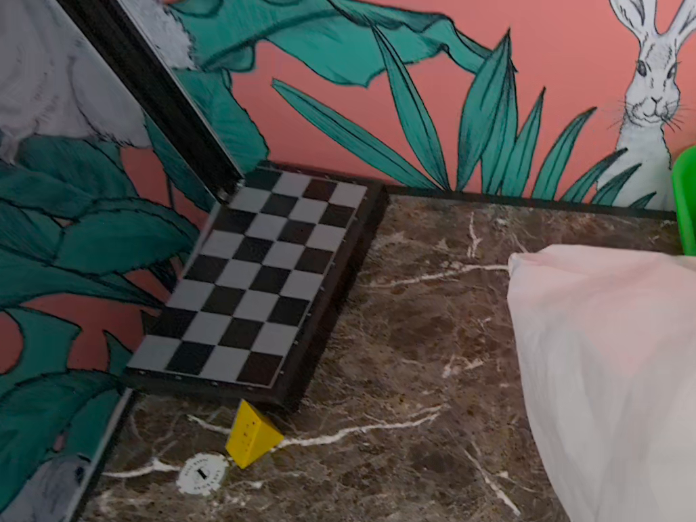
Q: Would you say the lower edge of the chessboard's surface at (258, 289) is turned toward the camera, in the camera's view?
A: Yep.
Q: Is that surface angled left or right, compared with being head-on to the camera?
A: Left.
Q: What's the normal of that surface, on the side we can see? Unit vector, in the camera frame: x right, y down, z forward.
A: (-0.29, -0.63, -0.72)
